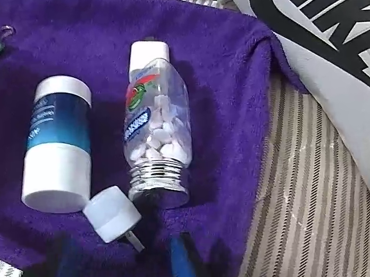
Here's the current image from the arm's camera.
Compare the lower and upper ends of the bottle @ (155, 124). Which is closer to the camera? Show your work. Ends: upper (145, 40); lower (163, 208)
Axis, lower to upper (right, down, forward): x=-0.13, y=-0.87, z=0.47
Result: lower
